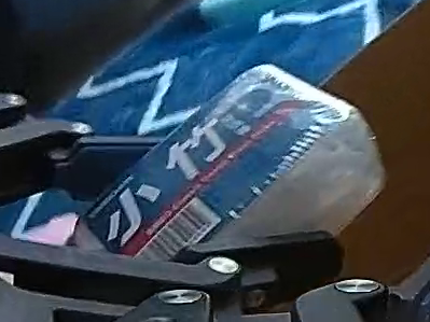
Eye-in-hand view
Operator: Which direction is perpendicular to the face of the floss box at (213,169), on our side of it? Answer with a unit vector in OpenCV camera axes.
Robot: x=-0.44, y=-0.65, z=-0.62
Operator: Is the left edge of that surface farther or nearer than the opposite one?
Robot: Farther.
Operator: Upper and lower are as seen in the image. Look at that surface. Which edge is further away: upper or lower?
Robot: The upper edge.
